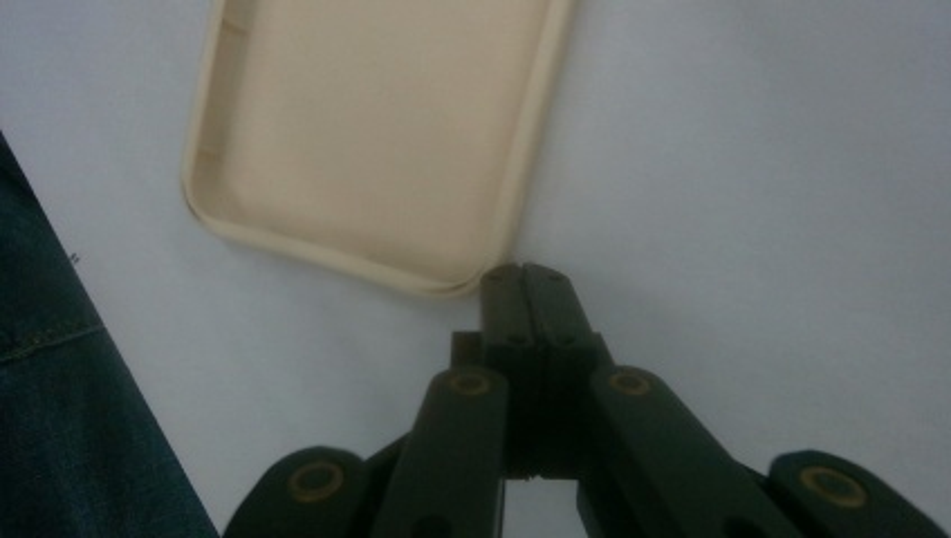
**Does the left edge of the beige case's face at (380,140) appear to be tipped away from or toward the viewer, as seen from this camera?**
away

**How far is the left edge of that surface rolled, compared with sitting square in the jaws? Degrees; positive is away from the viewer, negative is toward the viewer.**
13

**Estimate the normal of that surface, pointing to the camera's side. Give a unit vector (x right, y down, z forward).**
[-0.21, 0.04, -0.98]

